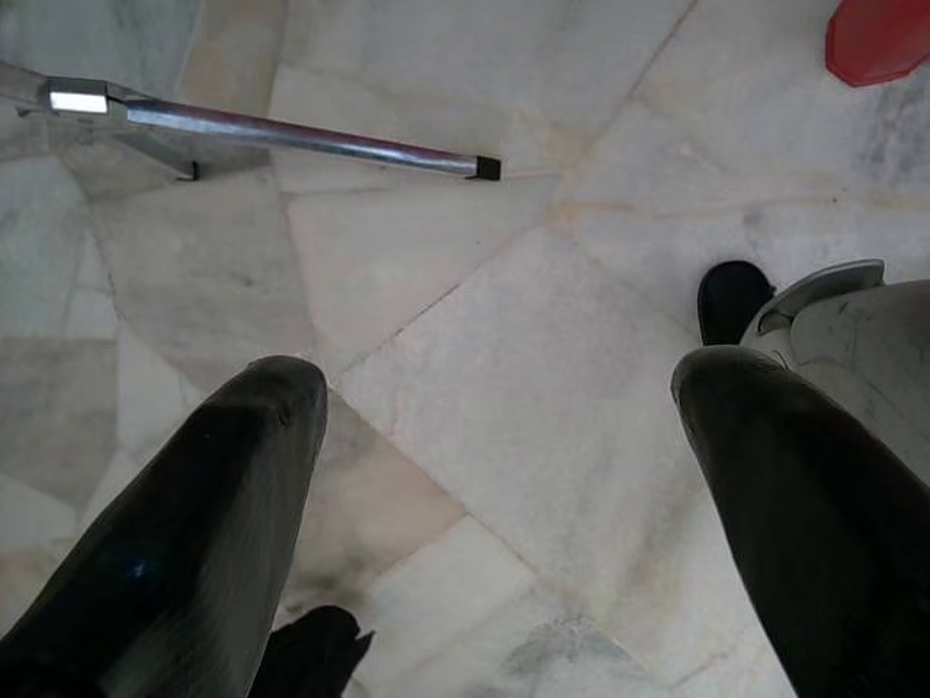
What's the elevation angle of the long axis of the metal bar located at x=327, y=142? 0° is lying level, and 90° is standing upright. 55 deg
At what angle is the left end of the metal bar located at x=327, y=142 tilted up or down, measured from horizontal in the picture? 9 deg up
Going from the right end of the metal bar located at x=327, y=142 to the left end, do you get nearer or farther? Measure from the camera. Nearer
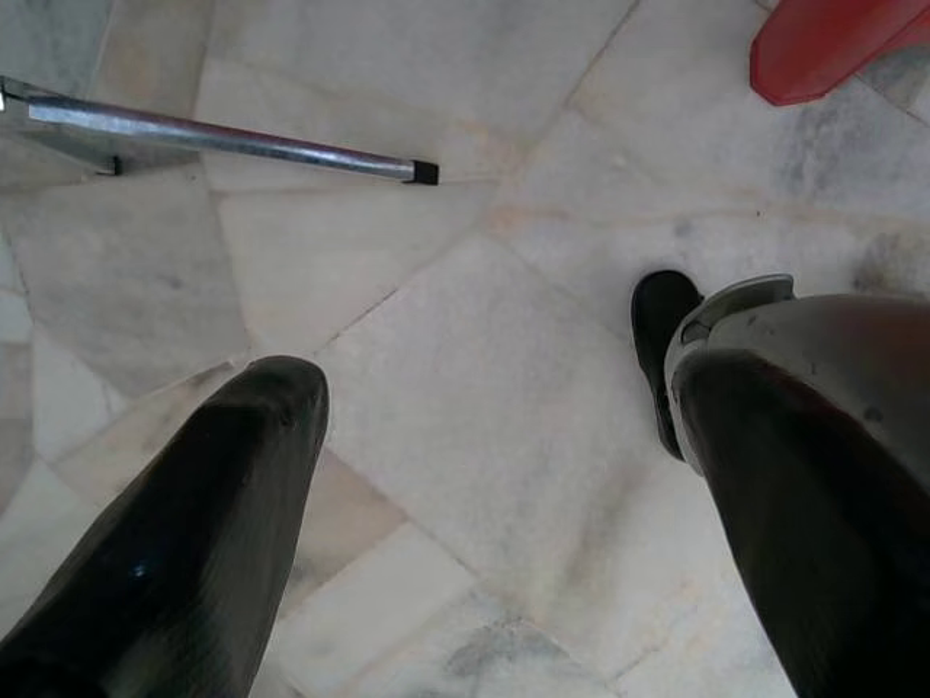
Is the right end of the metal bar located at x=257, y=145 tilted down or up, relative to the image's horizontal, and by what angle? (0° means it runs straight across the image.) 9 deg down
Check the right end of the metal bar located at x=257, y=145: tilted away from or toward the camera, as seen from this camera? Away
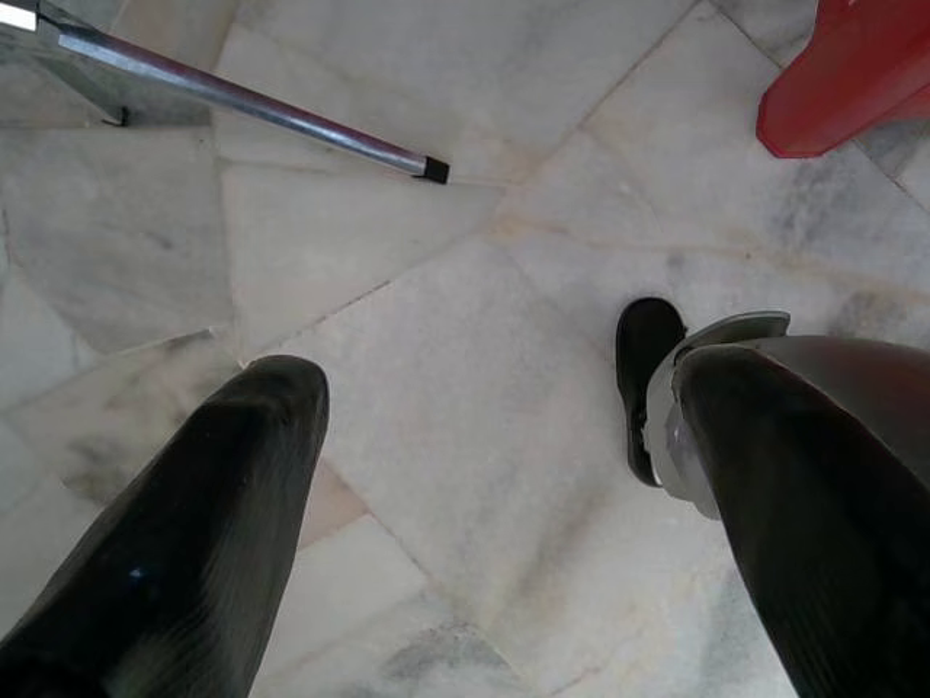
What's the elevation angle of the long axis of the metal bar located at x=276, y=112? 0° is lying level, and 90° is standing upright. 56 deg
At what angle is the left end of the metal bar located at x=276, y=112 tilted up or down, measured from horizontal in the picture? 21 deg up
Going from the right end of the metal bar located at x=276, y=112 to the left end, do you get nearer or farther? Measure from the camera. Nearer
